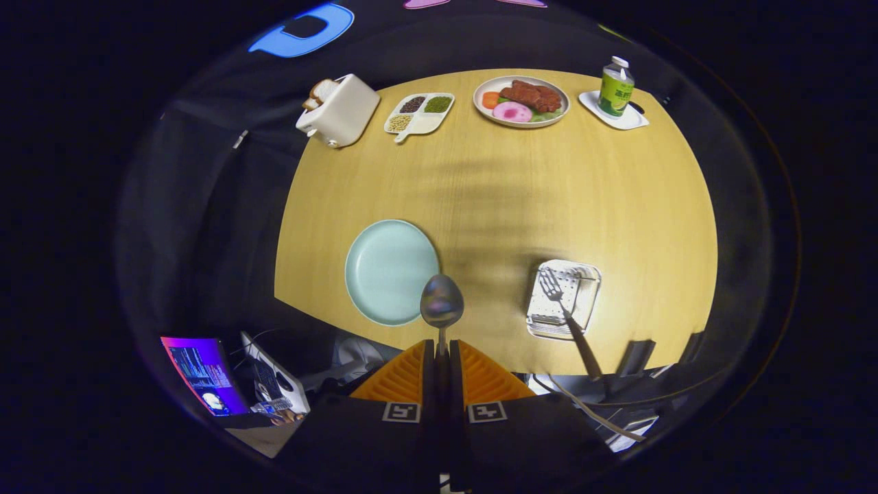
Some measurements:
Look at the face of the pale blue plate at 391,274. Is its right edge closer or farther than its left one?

closer

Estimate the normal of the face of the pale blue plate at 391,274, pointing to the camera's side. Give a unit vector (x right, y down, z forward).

x=-0.34, y=-0.12, z=-0.93

